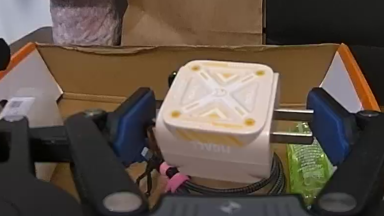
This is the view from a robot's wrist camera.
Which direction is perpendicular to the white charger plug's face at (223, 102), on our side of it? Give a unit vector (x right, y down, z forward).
[-0.10, -0.66, -0.74]
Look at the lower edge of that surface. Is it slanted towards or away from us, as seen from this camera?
towards
